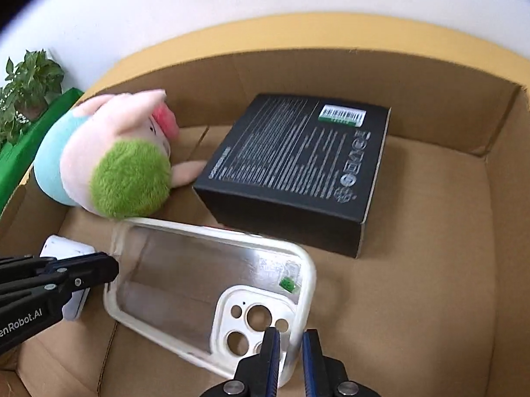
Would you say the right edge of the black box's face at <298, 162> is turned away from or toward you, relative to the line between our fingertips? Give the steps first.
Normal (right, down, forward): (-0.23, -0.58, -0.78)
Line between the fingertips: (1.00, -0.01, -0.09)
Result: toward me
